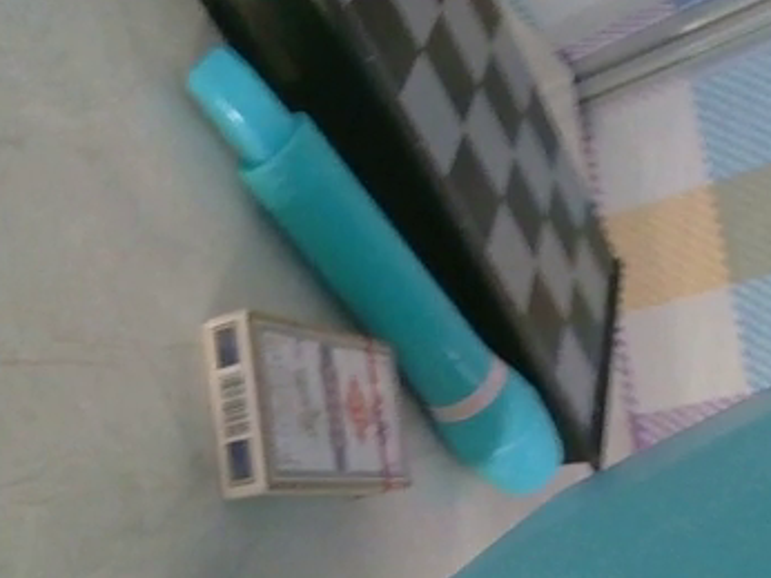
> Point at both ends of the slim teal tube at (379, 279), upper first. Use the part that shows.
(204, 58) and (542, 486)
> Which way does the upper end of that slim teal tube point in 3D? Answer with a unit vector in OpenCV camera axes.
[-0.56, -0.70, -0.45]
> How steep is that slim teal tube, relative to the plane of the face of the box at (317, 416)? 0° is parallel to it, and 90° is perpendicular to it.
3 degrees
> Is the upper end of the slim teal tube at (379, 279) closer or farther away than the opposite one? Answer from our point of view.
closer
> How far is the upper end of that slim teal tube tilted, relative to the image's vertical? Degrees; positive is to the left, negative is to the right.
38
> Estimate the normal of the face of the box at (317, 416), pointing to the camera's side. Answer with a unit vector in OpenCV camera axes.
[0.83, -0.29, -0.48]
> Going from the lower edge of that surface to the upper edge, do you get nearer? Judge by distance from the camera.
nope
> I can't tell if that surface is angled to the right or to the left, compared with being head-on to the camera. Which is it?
right
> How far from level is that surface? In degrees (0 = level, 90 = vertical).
1 degree
